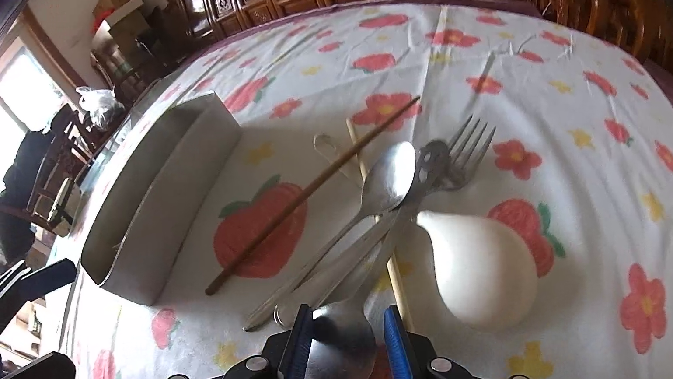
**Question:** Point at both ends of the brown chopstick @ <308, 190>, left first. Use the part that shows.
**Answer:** <207, 294> and <420, 97>

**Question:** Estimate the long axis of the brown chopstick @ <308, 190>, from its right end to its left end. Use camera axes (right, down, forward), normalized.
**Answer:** (-0.71, 0.66, -0.23)

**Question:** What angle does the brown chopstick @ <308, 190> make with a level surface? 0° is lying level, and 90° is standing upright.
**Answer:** 0 deg

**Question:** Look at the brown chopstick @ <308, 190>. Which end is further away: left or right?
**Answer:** the right end

